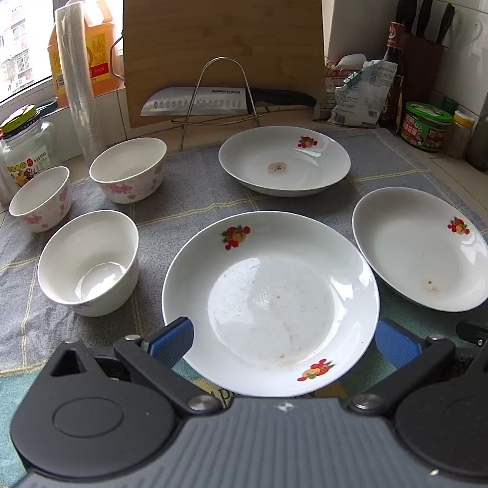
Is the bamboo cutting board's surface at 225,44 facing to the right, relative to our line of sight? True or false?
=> true
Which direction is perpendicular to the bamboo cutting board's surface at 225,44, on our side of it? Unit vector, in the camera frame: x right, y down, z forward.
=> x=0.28, y=0.43, z=-0.86
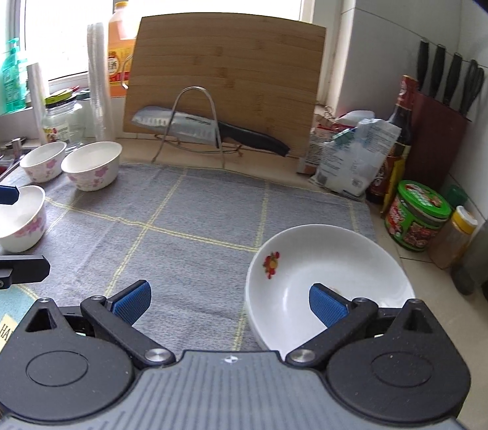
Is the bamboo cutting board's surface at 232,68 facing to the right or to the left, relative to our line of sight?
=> to the left
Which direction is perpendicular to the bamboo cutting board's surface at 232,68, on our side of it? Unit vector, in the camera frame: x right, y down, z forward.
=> x=-0.11, y=0.33, z=-0.94
